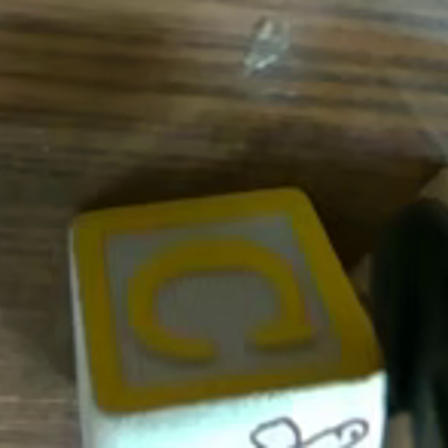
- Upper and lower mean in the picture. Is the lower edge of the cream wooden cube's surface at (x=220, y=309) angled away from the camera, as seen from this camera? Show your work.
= Normal (right, down, forward): x=-0.04, y=-0.75, z=-0.66
Result: Nope.
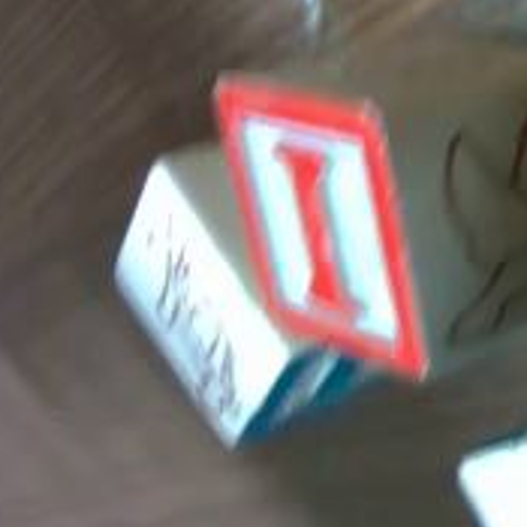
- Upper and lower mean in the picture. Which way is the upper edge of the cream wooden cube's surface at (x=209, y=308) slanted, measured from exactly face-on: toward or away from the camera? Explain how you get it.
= Normal (right, down, forward): x=-0.85, y=0.33, z=-0.41
Result: Toward.
